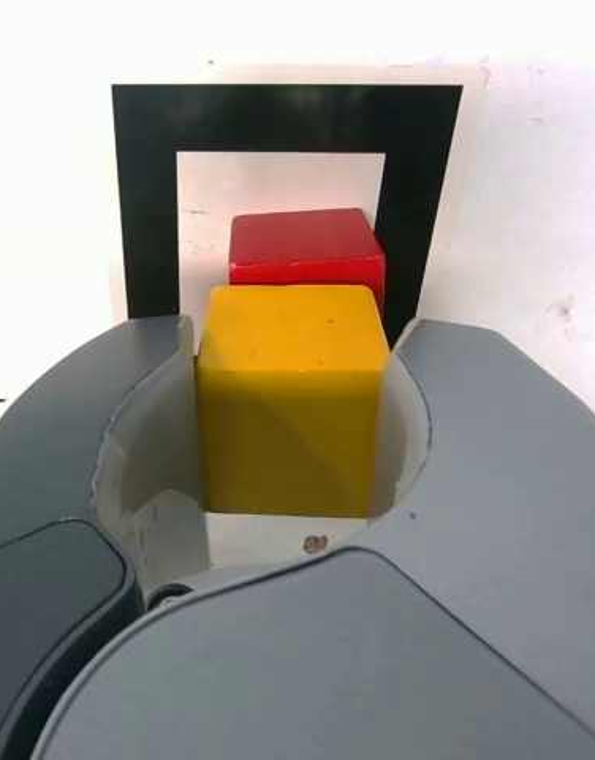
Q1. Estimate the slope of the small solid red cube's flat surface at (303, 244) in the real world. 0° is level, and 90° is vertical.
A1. 89 deg

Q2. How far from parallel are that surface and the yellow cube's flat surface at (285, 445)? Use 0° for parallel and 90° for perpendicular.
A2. 81 deg

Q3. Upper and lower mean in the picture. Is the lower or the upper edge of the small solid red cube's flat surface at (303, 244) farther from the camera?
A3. upper

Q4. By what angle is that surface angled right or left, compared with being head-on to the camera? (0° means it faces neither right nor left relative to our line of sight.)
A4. left by 1 deg

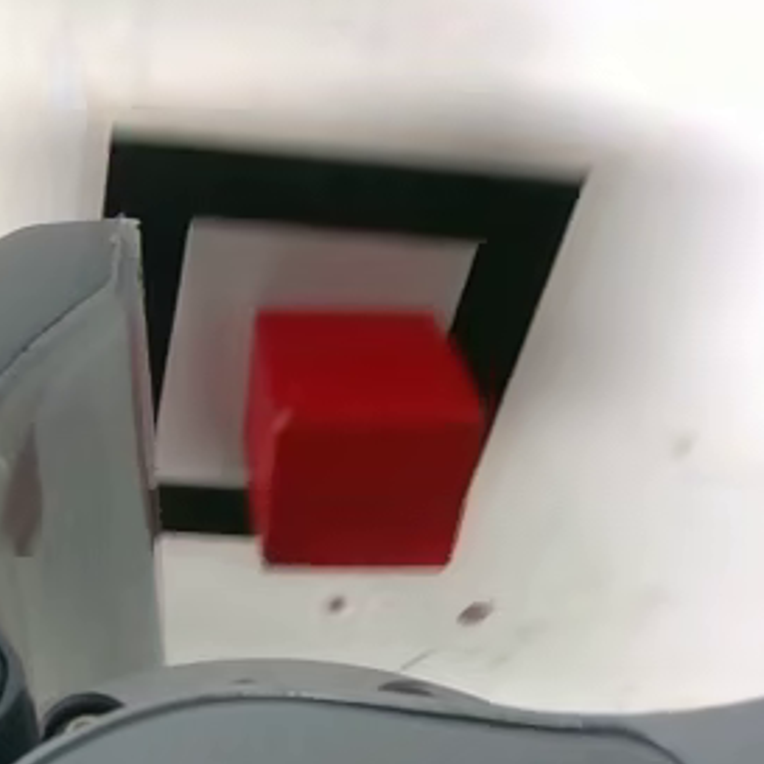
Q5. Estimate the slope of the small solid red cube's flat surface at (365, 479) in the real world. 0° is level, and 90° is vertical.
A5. 6 deg

